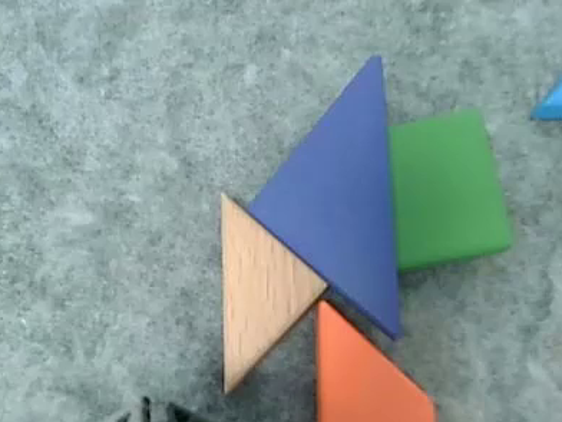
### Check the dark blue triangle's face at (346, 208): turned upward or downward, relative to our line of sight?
up

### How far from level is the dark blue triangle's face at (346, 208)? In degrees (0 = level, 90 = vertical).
13 degrees

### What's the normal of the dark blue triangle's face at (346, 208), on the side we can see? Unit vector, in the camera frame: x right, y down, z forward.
[-0.01, -0.21, -0.98]

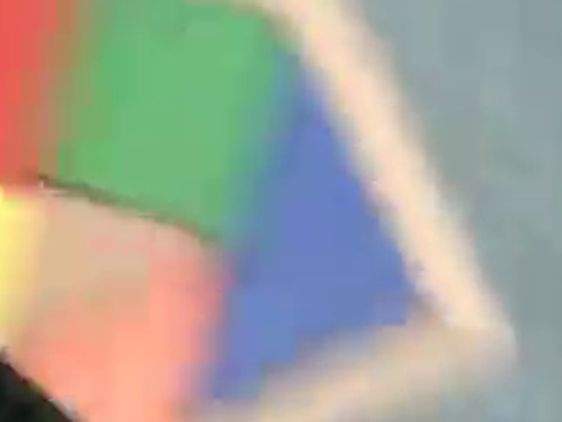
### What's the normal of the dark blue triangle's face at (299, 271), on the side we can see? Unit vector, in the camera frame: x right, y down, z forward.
[0.40, 0.25, -0.88]

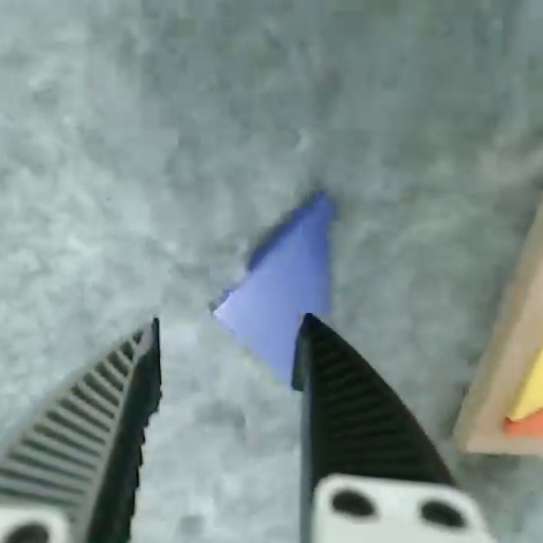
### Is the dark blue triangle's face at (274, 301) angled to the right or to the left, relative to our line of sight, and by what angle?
right by 5 degrees

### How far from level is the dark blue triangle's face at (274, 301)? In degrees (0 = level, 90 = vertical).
5 degrees

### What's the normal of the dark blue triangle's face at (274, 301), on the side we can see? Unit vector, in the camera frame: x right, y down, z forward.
[0.07, 0.51, -0.86]

